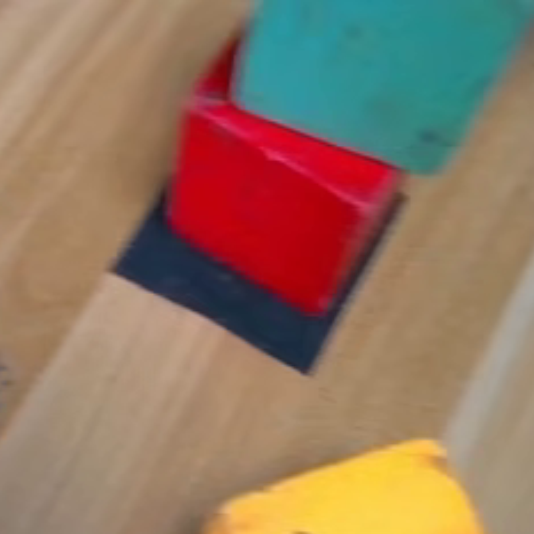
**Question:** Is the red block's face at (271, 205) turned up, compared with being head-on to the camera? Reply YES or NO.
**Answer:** NO

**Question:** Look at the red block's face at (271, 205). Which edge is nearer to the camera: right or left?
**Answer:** the right edge

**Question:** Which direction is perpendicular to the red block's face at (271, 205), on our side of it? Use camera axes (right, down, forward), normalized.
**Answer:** x=-0.49, y=0.69, z=-0.54

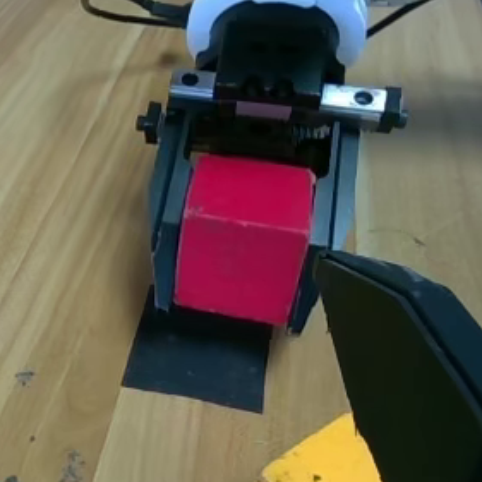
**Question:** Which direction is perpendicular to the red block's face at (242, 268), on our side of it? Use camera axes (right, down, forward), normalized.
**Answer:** x=-0.10, y=0.52, z=-0.85

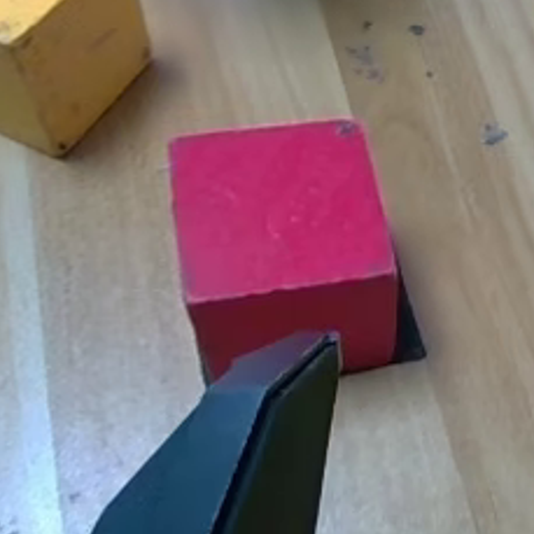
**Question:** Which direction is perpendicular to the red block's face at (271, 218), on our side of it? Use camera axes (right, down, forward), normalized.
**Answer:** x=-0.10, y=-0.54, z=-0.84

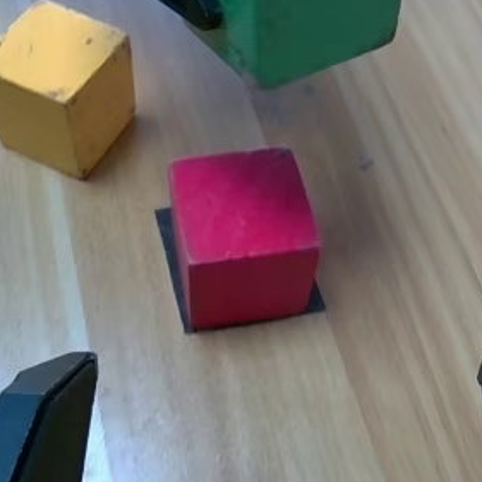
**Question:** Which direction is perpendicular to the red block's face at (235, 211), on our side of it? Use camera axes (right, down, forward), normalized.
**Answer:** x=0.03, y=-0.59, z=-0.81

